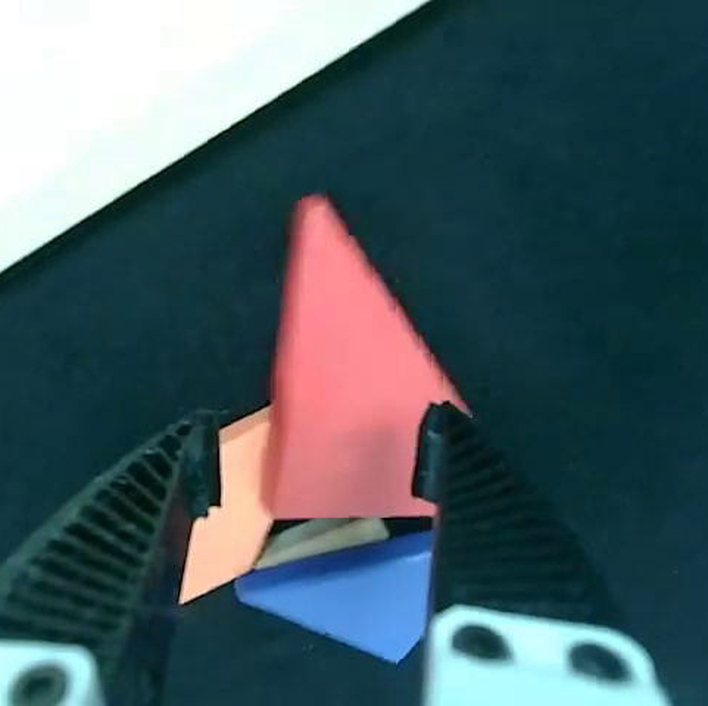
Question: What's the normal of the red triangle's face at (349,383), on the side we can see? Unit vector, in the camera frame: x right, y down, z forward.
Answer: [0.23, 0.39, -0.89]

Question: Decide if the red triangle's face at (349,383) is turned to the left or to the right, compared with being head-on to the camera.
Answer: To the right

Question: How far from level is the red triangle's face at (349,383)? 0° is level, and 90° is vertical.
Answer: 3 degrees

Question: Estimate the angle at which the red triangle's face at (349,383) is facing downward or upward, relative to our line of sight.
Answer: Downward by 26 degrees

